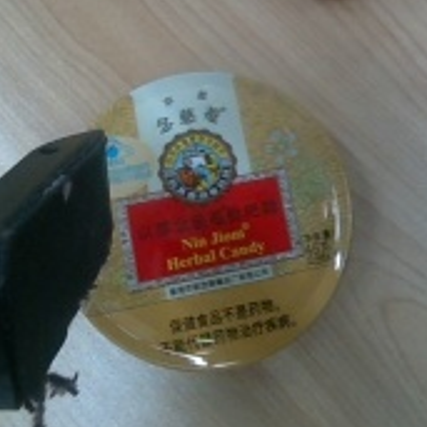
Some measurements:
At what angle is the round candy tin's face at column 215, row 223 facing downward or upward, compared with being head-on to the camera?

3 deg up

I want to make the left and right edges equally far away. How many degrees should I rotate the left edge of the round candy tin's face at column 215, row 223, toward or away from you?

turn it 2 deg toward me

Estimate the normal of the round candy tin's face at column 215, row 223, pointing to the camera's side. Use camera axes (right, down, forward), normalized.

x=-0.03, y=-0.08, z=-1.00

